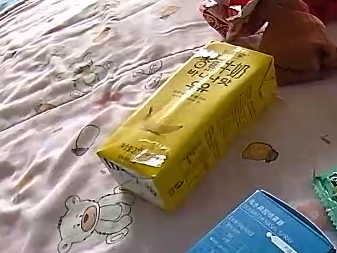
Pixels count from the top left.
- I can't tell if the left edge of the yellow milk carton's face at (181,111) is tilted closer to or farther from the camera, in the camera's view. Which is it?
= Farther from the camera
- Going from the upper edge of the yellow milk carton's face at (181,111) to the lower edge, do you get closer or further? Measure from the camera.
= Closer
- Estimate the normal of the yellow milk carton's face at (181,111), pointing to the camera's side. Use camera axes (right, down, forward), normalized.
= x=-0.27, y=-0.68, z=-0.68
